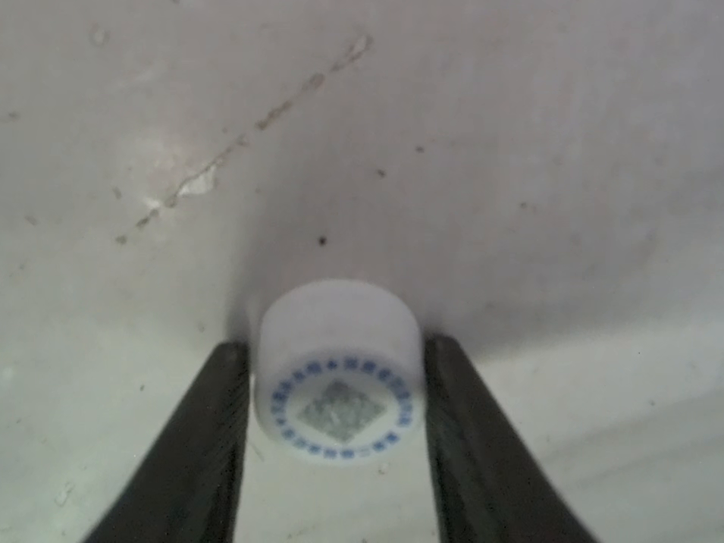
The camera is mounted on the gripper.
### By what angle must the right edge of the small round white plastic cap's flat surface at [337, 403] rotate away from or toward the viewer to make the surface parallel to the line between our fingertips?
0 degrees

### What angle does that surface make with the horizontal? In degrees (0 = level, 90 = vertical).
4 degrees

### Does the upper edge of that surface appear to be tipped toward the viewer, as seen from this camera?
Yes

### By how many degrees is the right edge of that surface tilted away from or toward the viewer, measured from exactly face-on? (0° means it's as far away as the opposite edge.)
0 degrees

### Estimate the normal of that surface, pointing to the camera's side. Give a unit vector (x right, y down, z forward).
[0.04, 0.65, -0.76]

